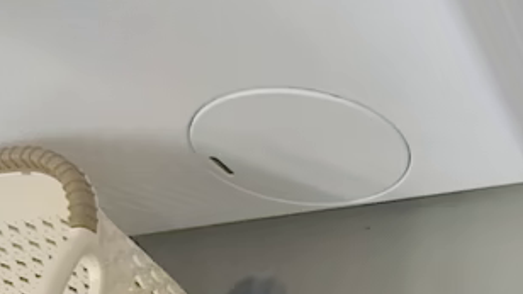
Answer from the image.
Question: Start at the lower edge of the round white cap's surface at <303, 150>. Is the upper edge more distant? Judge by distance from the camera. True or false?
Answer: false

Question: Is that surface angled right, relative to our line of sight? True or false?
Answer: false

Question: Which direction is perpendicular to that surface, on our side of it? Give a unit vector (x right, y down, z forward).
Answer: (-0.14, 0.86, -0.50)

